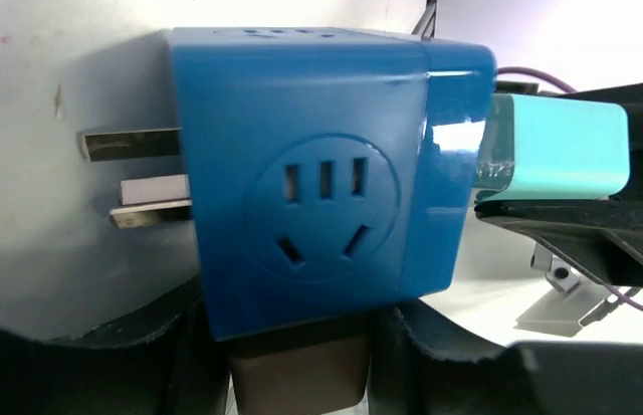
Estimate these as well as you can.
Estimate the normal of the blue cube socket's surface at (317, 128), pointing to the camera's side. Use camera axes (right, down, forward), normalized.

[0.32, 0.40, -0.86]

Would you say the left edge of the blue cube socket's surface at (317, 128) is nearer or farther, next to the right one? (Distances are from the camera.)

nearer

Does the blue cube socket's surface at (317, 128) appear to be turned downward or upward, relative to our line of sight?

downward

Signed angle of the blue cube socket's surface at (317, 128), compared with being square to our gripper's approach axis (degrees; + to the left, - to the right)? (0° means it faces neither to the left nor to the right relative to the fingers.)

-21

